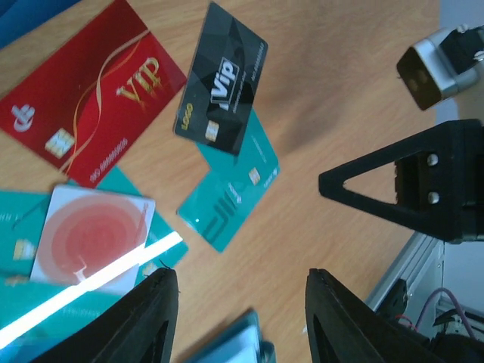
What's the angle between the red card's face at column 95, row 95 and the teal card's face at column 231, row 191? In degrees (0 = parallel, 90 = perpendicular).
1 degree
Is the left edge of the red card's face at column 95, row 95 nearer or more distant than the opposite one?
nearer
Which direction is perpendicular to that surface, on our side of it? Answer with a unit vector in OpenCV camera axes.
x=0.66, y=0.16, z=-0.73
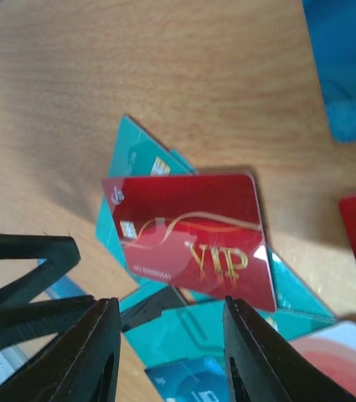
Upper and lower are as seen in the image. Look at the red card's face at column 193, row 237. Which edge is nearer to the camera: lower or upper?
the upper edge
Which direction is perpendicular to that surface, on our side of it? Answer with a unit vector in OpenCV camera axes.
x=-0.65, y=0.36, z=-0.67
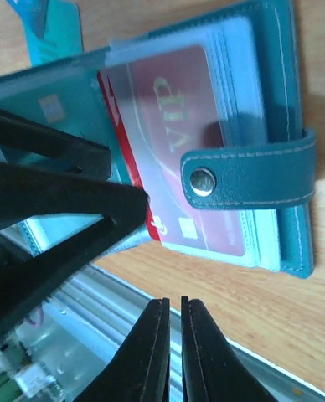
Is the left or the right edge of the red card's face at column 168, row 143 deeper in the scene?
the left edge
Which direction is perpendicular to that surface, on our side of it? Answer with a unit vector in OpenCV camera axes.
x=-0.62, y=0.47, z=-0.63
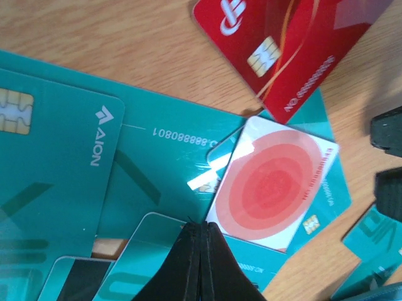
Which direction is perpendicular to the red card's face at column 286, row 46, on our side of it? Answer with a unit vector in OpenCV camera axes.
x=0.38, y=0.34, z=-0.86
